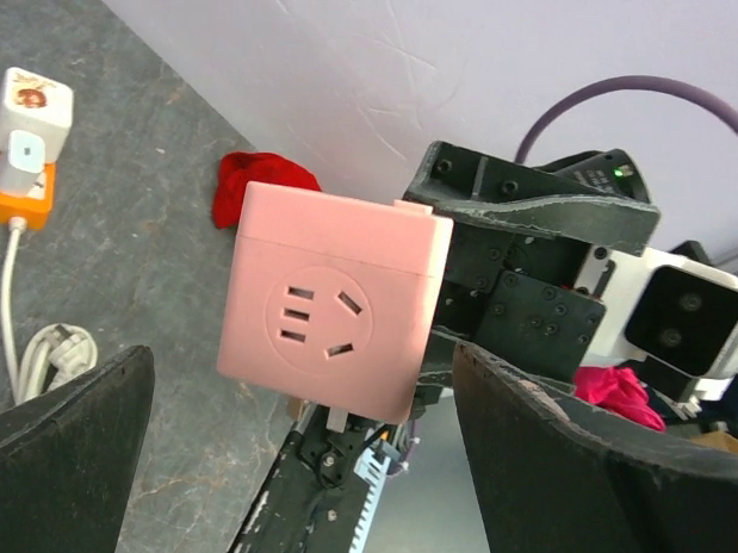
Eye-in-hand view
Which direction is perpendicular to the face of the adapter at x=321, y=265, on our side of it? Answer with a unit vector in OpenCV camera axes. x=-0.13, y=0.09, z=-0.99
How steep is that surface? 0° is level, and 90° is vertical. 64°
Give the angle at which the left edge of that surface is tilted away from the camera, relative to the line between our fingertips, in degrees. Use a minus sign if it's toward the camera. 15
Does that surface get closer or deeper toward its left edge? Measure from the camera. deeper
